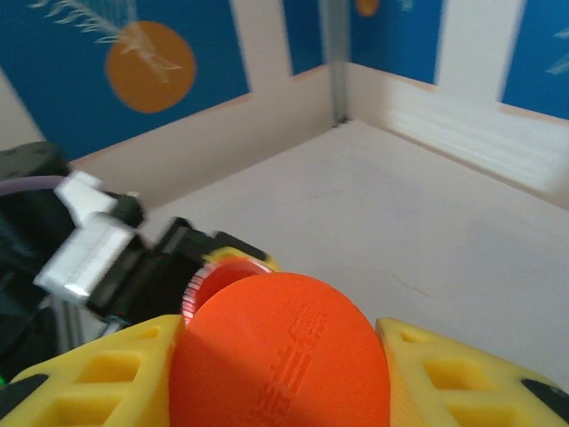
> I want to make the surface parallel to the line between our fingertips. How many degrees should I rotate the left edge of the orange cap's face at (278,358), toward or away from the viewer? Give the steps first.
Normal (right, down, forward): (0.05, -0.51, -0.86)
Line between the fingertips: (1.00, 0.01, 0.01)
Result: turn it away from the viewer by 2 deg
